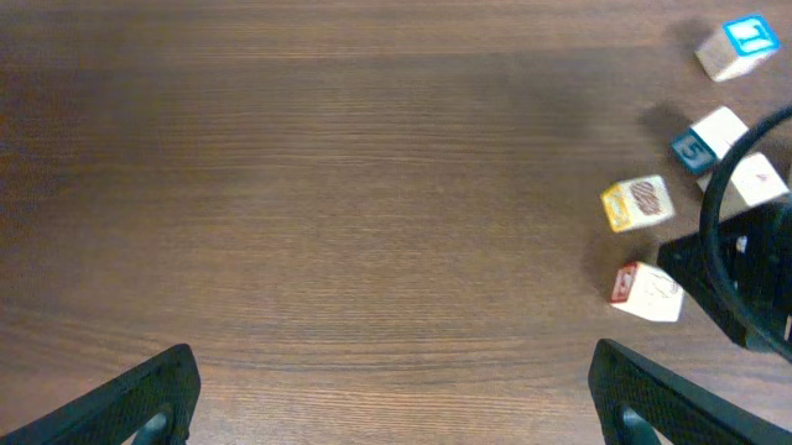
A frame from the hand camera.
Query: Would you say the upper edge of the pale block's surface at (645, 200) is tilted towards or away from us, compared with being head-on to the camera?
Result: Away from us
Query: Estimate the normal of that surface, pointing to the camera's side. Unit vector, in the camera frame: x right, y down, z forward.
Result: x=-0.09, y=-0.23, z=-0.97
